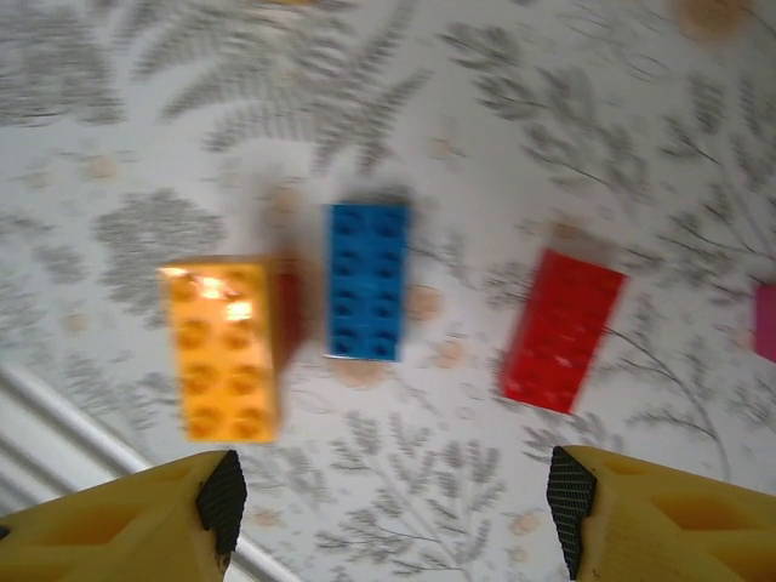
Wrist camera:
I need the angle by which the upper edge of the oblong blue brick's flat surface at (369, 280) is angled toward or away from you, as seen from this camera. Toward me by 12°
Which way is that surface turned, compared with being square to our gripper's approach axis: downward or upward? Upward
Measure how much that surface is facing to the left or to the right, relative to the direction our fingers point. To the left by 3°
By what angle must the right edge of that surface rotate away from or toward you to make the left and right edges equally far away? Turn it away from me by 5°
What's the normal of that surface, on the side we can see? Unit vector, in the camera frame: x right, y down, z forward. (-0.05, 0.23, -0.97)
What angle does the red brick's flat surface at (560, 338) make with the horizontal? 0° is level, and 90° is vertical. 2°
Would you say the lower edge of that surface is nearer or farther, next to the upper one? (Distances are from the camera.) Farther
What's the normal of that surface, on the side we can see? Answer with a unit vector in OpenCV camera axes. (-0.06, 0.26, -0.96)
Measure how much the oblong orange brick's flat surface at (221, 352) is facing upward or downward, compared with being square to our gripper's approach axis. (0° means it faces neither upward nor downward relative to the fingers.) Upward by 11°
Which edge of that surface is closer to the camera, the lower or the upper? The upper edge
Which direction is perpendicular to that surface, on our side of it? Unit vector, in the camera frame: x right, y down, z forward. (-0.01, 0.24, -0.97)
